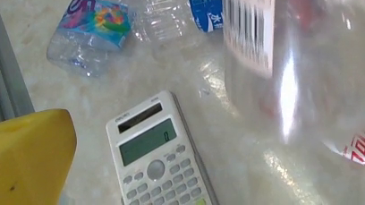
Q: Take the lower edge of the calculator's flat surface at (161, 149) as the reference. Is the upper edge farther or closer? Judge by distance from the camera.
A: Farther
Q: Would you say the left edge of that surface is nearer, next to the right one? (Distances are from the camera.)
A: No
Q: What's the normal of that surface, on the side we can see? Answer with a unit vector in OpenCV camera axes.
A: (-0.35, -0.30, -0.89)
